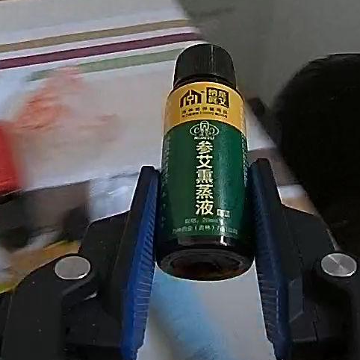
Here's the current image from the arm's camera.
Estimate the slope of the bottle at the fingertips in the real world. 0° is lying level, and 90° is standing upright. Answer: 9 degrees
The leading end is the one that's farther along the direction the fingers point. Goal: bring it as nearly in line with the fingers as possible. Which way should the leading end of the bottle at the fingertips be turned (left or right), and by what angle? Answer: turn it 1 degree left
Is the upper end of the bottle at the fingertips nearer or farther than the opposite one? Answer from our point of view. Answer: farther
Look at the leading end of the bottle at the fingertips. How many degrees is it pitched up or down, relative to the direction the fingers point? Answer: 30 degrees up
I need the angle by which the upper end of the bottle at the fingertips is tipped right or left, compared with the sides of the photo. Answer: 1 degree right
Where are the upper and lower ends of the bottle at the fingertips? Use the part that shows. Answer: (206,43) and (203,281)
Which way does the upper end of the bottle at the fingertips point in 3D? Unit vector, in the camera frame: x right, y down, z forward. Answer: [0.04, -0.86, 0.50]
